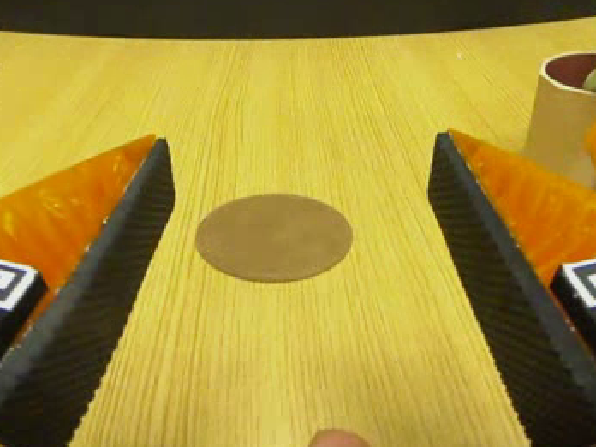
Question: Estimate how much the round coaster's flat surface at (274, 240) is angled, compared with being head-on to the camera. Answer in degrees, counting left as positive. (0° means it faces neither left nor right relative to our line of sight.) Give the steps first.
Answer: Normal (right, down, forward): (-0.02, -0.70, -0.72)
Result: 3

